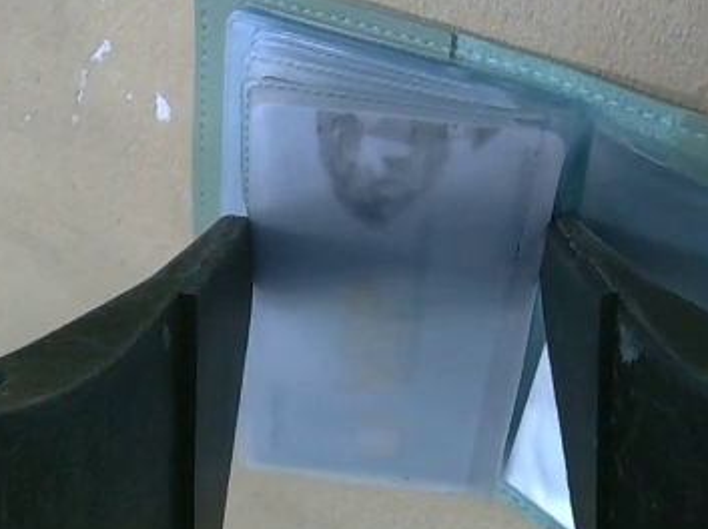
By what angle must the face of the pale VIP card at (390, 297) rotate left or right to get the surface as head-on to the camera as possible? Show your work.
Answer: Normal (right, down, forward): (-0.15, 0.55, -0.82)
Result: Turn it right by 8°
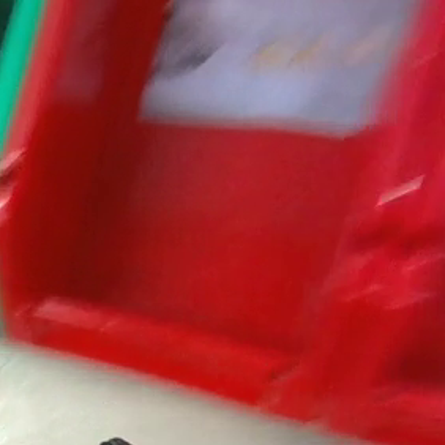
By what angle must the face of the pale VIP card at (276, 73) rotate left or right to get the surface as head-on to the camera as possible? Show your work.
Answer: Normal (right, down, forward): (-0.06, -0.28, -0.96)
Result: Turn it right by 1°
